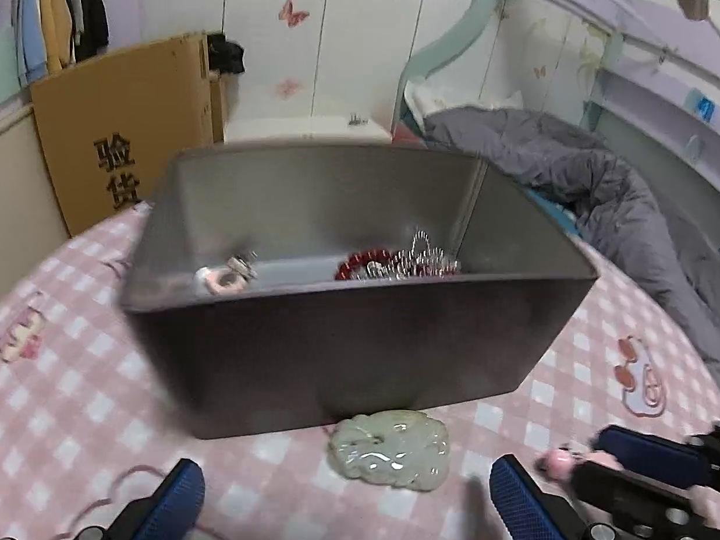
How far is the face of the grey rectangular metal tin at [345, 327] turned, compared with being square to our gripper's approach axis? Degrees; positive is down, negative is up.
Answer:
39
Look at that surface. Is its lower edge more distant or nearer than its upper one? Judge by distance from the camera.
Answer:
More distant
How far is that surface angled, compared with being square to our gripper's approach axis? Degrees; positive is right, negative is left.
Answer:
15
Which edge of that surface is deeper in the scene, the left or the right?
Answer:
Right
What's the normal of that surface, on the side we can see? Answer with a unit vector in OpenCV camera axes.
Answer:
x=0.23, y=0.63, z=-0.74
